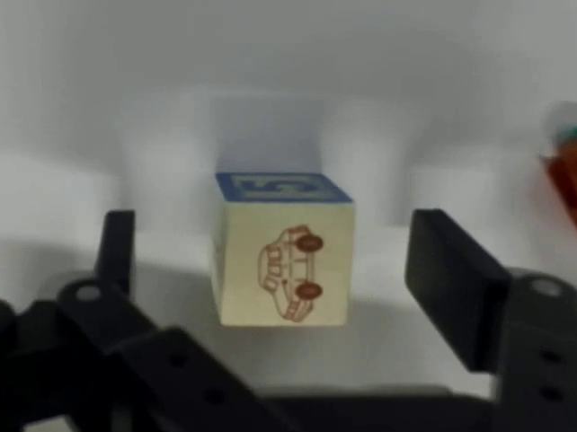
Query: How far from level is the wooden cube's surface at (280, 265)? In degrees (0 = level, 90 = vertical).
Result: 3 degrees
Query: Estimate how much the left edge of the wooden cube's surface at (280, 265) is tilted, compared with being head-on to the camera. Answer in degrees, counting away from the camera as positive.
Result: -10
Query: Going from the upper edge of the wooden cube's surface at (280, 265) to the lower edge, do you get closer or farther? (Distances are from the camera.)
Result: farther
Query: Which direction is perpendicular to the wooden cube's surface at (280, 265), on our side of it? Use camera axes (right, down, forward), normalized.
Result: [0.18, 0.27, -0.94]
